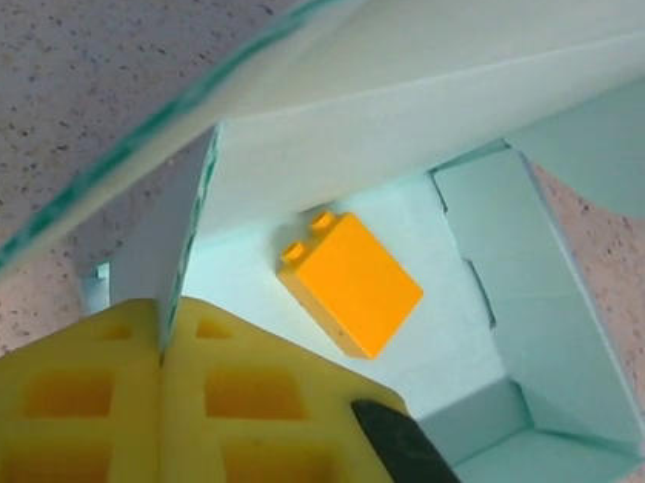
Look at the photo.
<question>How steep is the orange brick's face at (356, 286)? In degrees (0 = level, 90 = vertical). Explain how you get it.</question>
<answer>Normal (right, down, forward): [0.50, -0.10, -0.86]
Up: [0.50, -0.19, -0.84]
Result: 5 degrees</answer>
